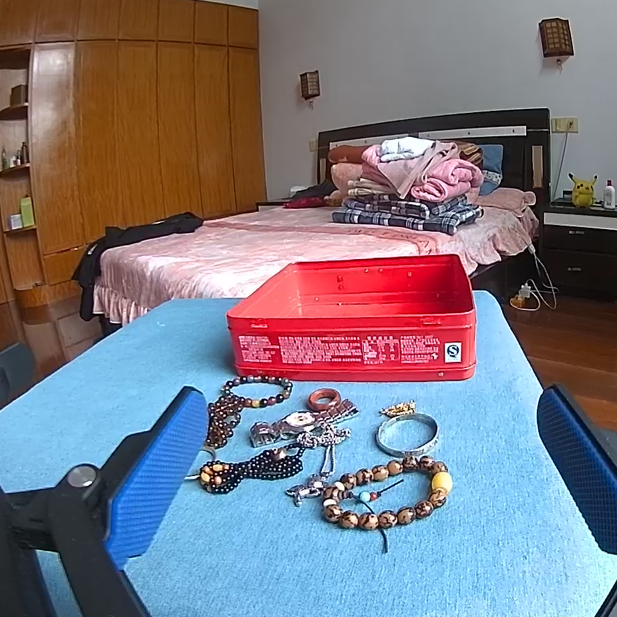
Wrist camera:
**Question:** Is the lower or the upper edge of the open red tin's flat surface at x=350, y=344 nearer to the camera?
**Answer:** upper

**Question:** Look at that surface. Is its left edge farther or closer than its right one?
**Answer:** farther

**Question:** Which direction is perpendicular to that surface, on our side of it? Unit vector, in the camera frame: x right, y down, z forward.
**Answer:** [-0.27, 0.33, -0.90]

